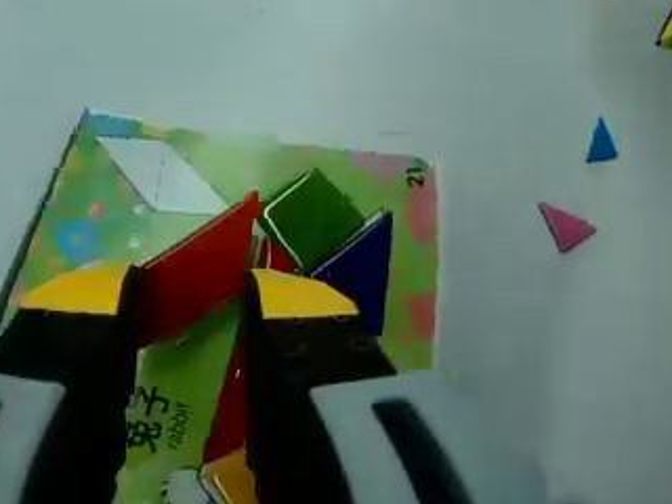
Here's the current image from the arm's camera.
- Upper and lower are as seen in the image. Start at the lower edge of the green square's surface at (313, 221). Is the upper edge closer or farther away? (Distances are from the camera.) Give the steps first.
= Normal (right, down, forward): [0.17, -0.34, -0.93]
Result: farther away
